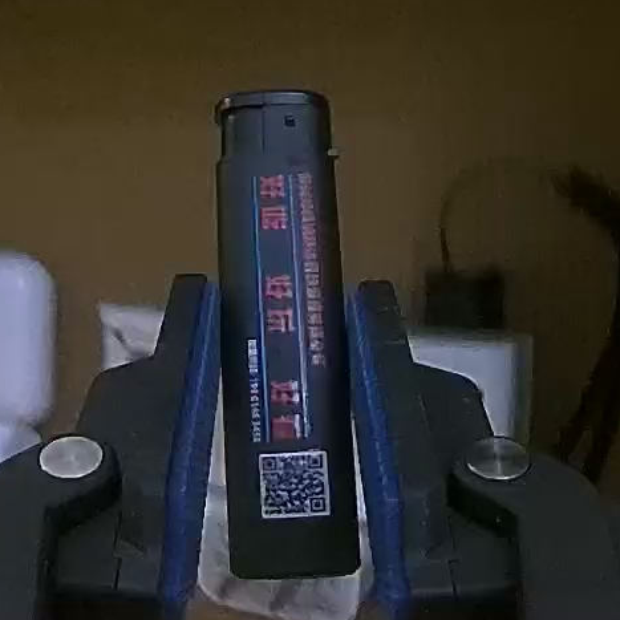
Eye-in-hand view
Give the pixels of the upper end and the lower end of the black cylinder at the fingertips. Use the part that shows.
x=272, y=91 and x=297, y=578
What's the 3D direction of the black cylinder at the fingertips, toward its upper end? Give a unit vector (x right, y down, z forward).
x=-0.06, y=-0.98, z=0.20
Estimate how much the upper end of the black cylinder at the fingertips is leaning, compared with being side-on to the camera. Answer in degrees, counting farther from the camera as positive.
11
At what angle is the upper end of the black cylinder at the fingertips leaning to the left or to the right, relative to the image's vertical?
To the left by 3°
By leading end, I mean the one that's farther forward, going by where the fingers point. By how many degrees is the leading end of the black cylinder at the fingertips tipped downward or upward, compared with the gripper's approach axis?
Upward by 49°
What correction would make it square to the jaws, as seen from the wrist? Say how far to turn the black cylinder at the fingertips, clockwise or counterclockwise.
Turn it clockwise by 4°
